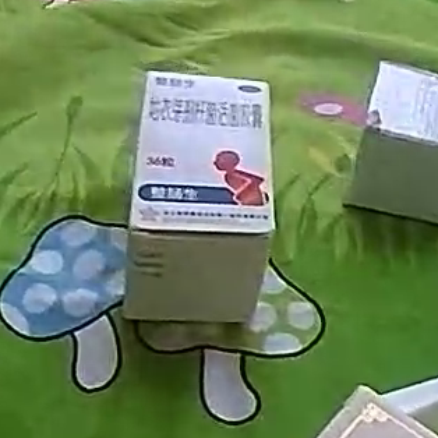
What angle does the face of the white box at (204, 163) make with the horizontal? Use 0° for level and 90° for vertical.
4 degrees
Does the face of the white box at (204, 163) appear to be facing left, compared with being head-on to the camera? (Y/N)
N
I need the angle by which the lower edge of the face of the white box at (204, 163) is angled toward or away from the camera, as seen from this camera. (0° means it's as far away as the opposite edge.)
toward the camera by 46 degrees
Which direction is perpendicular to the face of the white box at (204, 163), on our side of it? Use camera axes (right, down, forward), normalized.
(0.11, -0.67, -0.73)
